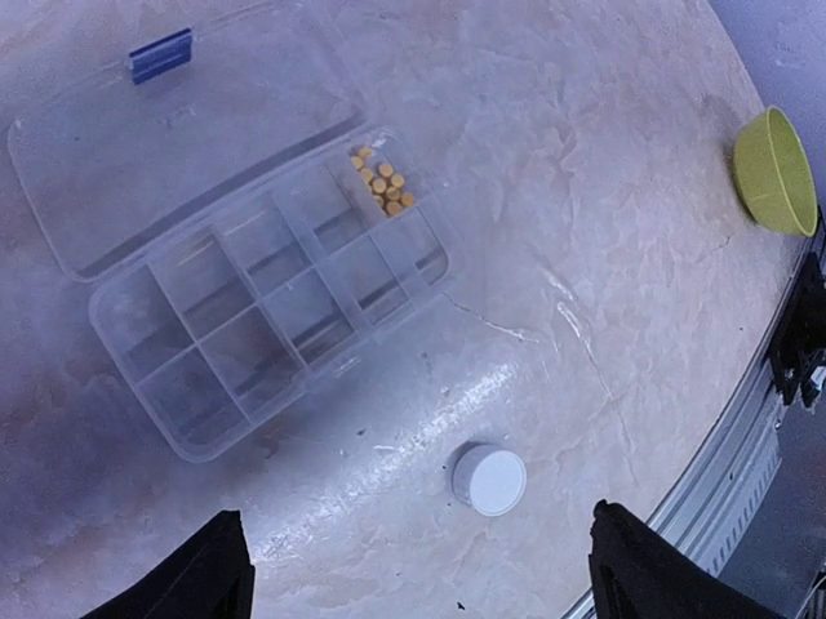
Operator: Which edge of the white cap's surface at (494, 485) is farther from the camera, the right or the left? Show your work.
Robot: Normal (right, down, forward): x=0.40, y=-0.09, z=-0.91
Result: Right
